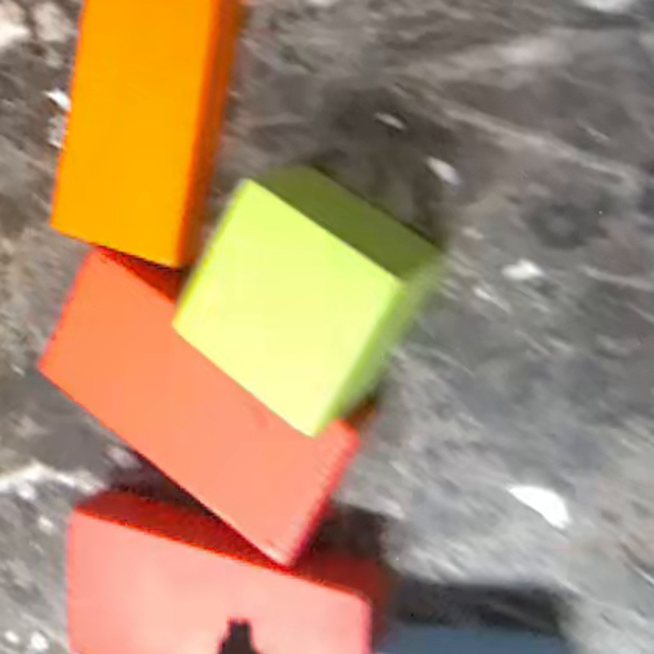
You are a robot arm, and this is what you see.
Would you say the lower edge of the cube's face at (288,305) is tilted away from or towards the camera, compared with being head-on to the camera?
away from the camera
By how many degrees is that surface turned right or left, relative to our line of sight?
left by 19 degrees
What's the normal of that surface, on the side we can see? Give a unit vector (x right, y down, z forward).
[-0.30, 0.19, -0.94]
